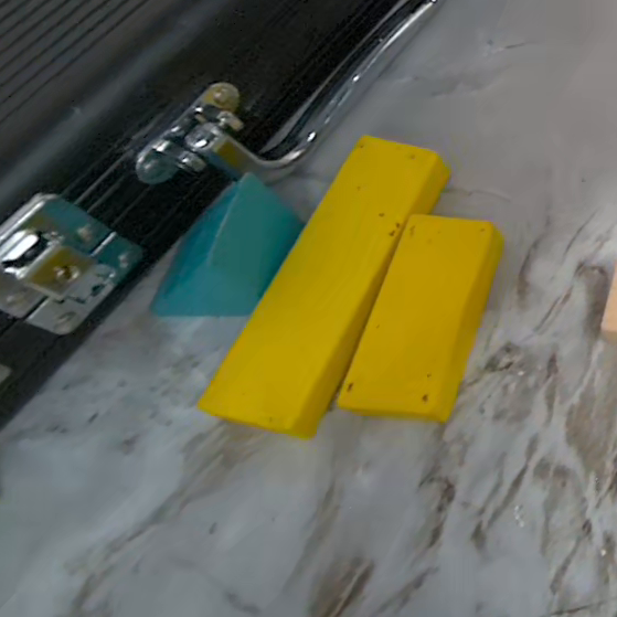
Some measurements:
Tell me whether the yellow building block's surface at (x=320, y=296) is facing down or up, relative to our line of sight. up
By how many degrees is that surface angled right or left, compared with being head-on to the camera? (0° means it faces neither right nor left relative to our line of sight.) 28° left
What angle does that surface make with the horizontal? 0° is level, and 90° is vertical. 0°
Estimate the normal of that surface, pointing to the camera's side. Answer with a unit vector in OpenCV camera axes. [-0.44, -0.34, -0.83]
